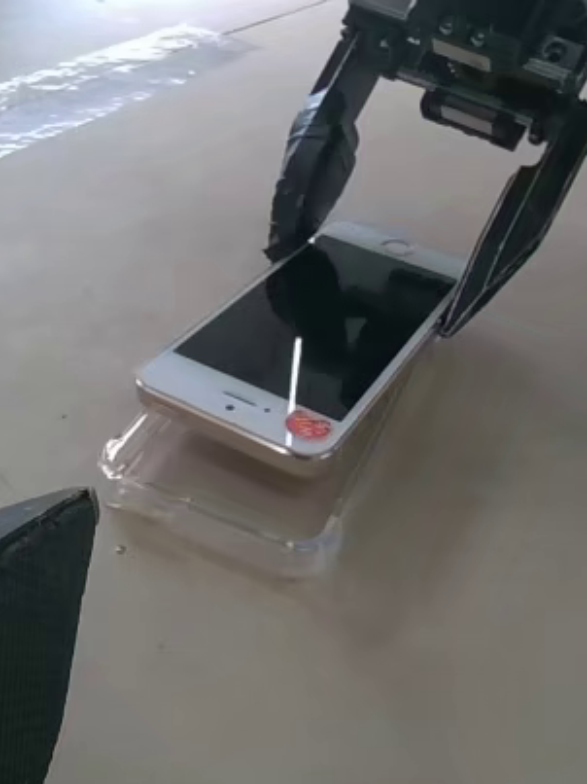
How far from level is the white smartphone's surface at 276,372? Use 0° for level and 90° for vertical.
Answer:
2°
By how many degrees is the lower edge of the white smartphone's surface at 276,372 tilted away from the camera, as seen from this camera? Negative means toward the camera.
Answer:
-53
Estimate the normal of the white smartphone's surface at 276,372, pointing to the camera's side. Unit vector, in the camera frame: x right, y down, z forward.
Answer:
[0.11, -0.78, -0.61]
